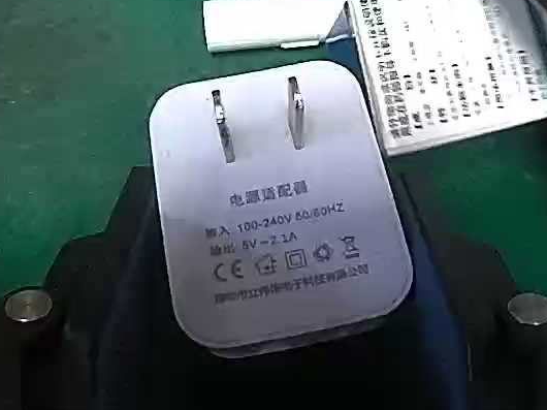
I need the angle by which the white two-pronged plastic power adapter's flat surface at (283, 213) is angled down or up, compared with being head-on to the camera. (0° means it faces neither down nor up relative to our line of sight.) 14 degrees up
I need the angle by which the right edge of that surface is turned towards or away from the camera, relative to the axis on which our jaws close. 3 degrees towards
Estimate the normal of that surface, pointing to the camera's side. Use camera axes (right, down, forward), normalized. (-0.05, -0.26, -0.96)
